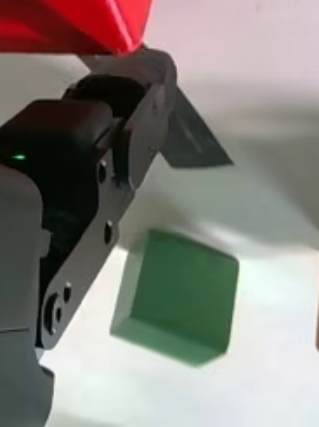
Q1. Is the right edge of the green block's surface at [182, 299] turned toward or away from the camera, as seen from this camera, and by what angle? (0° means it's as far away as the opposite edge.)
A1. Away by 31°

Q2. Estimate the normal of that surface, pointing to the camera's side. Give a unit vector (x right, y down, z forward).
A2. (0.50, -0.16, -0.85)

